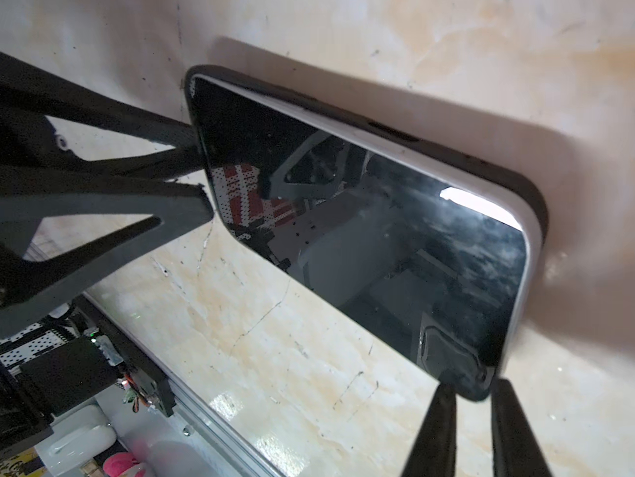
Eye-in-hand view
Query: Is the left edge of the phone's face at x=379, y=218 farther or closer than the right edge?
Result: Farther
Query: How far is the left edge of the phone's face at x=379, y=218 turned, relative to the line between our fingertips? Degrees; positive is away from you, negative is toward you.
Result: 29
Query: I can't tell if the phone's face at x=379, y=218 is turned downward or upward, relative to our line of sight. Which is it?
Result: Down
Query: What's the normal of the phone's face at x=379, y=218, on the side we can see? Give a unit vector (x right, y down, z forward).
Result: (-0.76, 0.41, -0.50)
